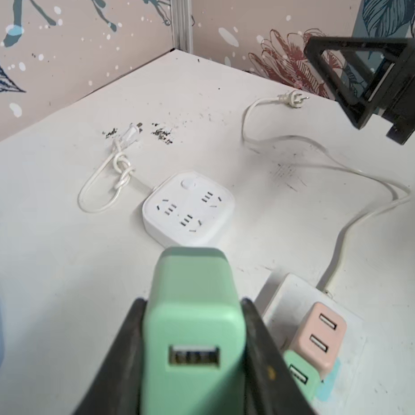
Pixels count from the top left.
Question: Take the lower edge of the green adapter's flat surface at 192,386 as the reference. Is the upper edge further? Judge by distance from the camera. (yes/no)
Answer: no

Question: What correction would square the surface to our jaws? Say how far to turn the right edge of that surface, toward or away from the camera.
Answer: turn it 1 deg toward the camera

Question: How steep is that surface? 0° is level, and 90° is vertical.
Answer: 50 deg

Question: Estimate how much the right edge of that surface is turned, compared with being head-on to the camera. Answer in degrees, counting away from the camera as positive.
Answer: 2

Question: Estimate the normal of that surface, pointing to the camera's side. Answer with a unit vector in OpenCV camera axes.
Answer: [0.08, 0.18, -0.98]

